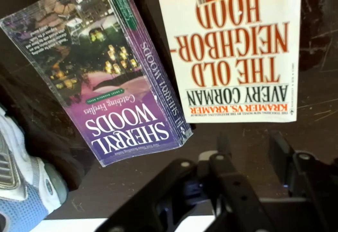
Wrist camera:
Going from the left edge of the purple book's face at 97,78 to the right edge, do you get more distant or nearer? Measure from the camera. Nearer.
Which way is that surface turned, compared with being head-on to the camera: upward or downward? Down.
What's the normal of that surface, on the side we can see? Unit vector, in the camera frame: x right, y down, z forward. x=-0.34, y=0.46, z=-0.82
